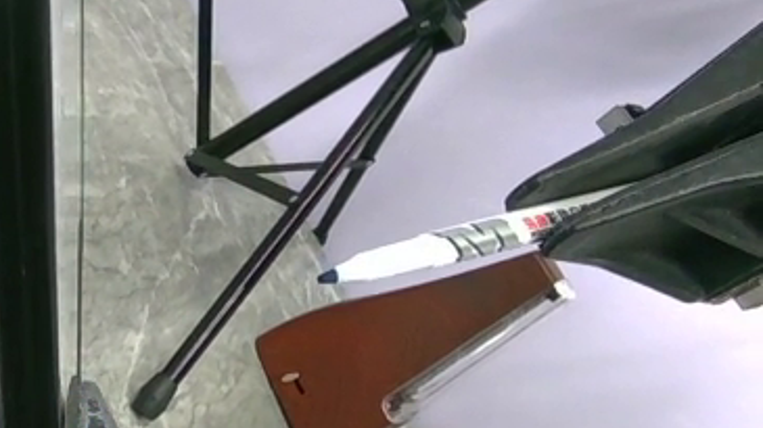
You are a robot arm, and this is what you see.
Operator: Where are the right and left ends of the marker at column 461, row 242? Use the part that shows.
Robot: column 624, row 197 and column 319, row 281
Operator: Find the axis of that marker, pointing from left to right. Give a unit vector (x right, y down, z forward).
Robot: (0.78, -0.20, 0.59)
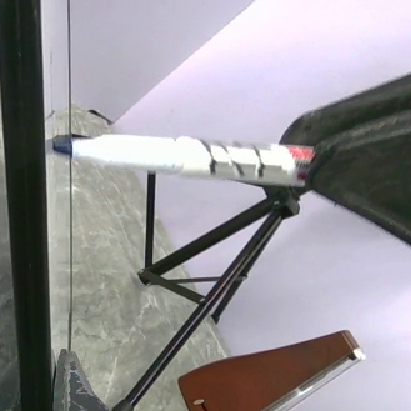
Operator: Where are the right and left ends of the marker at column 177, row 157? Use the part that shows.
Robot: column 311, row 170 and column 53, row 146
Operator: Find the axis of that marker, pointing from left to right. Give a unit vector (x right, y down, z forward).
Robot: (0.90, 0.09, 0.42)
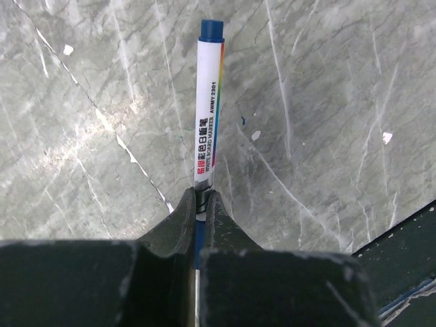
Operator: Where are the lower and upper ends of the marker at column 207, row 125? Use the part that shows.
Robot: column 201, row 221 and column 213, row 20
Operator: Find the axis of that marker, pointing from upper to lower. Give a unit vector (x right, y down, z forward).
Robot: (-0.07, 0.86, 0.50)
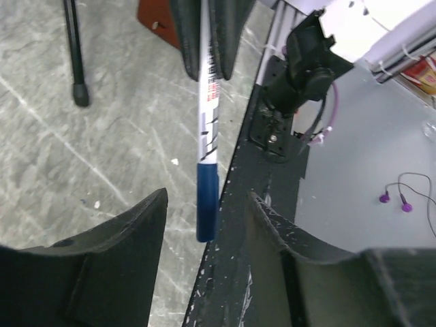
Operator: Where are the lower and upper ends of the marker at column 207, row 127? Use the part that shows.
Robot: column 208, row 242 and column 207, row 0
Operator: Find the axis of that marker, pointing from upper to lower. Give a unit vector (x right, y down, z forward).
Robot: (0.00, 0.99, 0.15)
